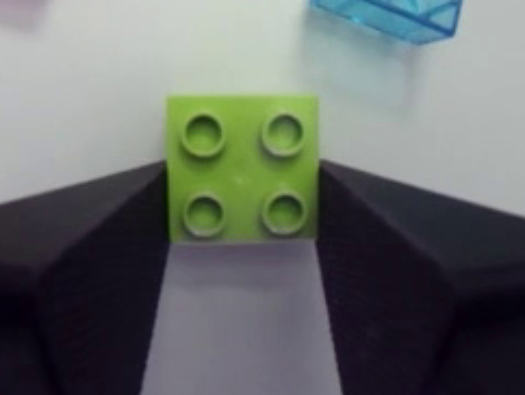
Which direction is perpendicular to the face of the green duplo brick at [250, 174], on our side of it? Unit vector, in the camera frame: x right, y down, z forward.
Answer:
x=0.06, y=0.21, z=-0.98
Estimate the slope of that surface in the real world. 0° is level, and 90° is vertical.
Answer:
4 degrees
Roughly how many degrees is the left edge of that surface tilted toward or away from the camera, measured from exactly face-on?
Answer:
2 degrees toward the camera
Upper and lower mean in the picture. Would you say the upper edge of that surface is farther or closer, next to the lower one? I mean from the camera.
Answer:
closer
